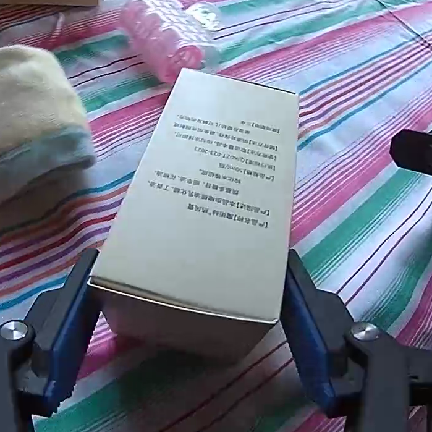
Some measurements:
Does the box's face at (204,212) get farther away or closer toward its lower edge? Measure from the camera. Closer.
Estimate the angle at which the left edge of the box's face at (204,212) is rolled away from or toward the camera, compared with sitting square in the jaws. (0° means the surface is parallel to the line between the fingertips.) 2 degrees toward.
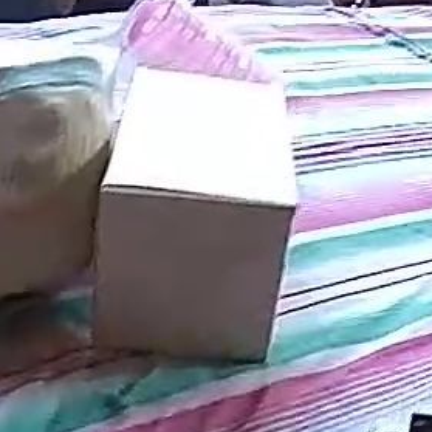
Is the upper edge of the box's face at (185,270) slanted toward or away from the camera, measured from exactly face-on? Toward.
